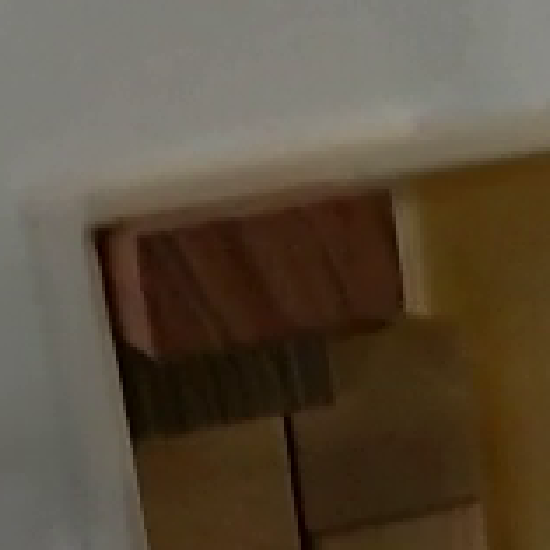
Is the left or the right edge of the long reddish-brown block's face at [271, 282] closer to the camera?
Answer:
left
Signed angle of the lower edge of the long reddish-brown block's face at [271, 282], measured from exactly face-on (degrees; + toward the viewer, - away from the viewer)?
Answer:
-4
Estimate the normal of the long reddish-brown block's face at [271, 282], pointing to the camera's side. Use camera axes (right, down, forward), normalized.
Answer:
(0.26, 0.07, -0.96)
